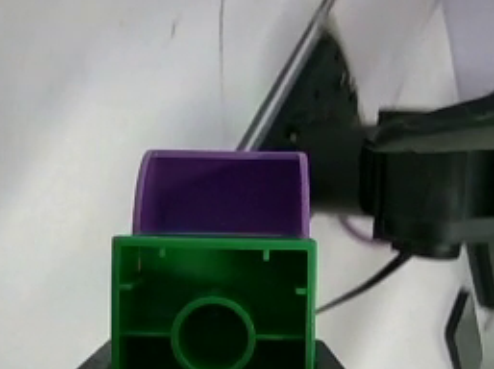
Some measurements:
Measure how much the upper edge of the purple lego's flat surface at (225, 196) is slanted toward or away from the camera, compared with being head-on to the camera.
Away by 5 degrees.
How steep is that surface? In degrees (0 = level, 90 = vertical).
62 degrees.
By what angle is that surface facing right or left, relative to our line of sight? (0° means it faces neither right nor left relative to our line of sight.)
Left by 6 degrees.
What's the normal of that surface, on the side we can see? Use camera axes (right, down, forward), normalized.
(-0.07, -0.10, -0.99)
